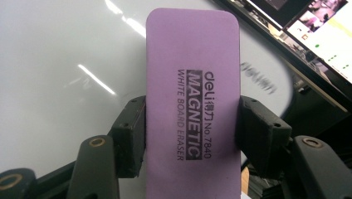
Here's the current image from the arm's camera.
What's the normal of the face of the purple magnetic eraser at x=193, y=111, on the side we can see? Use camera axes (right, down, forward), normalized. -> (0.04, 0.04, -1.00)
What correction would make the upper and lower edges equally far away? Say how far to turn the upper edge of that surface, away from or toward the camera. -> turn it 6 deg away from the camera
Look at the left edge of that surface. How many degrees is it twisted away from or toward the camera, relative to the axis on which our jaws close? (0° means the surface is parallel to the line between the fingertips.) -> 2 deg toward
